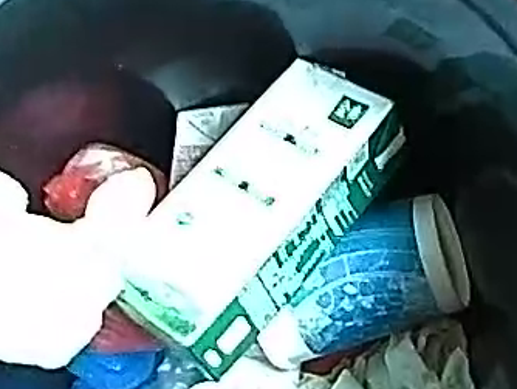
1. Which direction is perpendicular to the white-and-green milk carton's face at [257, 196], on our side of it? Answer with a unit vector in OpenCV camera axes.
[-0.23, -0.52, -0.82]
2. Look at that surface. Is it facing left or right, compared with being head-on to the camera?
left
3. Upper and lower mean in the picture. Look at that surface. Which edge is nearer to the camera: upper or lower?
lower
